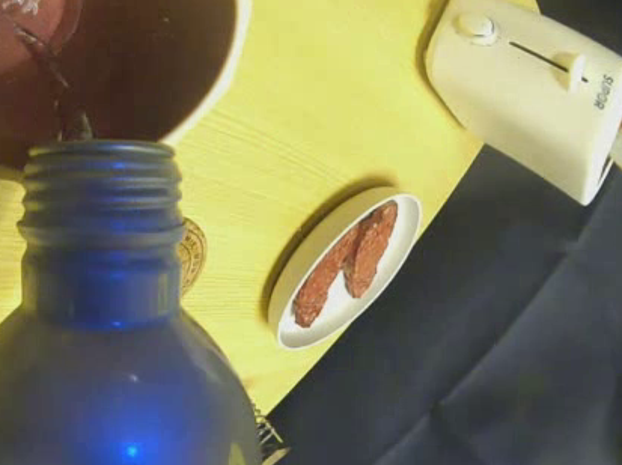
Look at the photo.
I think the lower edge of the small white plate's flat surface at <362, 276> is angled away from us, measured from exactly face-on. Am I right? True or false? true
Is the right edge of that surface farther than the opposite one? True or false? true
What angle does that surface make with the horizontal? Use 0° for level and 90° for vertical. 2°
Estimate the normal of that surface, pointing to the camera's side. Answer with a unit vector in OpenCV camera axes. x=0.72, y=0.51, z=-0.47
